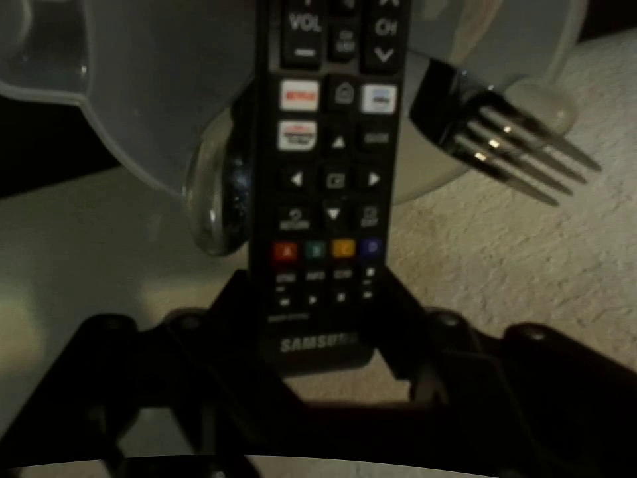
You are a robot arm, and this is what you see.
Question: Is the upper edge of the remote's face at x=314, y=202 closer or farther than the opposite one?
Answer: Closer

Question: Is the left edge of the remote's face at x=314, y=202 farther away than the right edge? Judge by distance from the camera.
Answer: No

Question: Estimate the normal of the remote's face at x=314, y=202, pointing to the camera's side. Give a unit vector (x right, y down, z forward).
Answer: [0.41, 0.21, -0.89]

